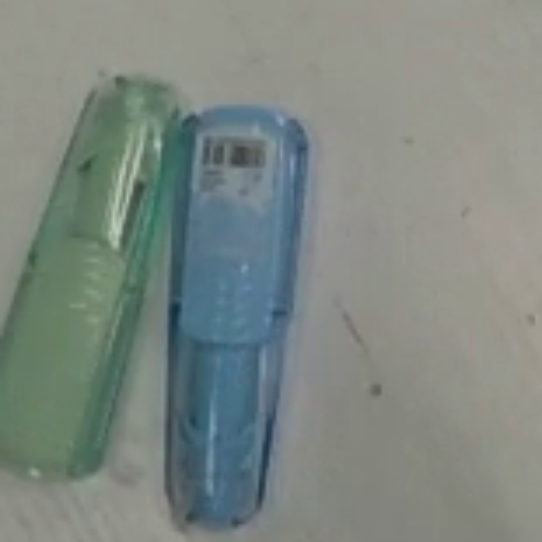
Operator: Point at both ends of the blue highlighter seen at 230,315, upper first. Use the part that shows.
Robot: 252,106 and 207,526
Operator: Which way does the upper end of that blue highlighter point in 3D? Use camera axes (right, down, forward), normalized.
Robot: [0.11, -0.99, 0.06]
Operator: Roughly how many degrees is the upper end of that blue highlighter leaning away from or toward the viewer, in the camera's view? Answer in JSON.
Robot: {"direction": "away", "degrees": 2}
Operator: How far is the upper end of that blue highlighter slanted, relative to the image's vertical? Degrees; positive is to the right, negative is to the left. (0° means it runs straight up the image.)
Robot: 6
